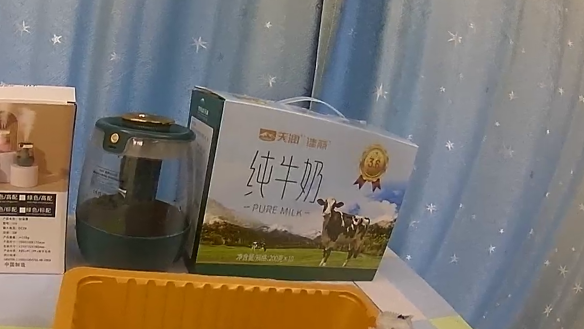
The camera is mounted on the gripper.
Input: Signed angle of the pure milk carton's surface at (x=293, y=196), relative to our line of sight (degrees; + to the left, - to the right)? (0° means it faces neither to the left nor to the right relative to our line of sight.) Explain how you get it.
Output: Normal (right, down, forward): (0.45, 0.26, -0.85)
Result: -29
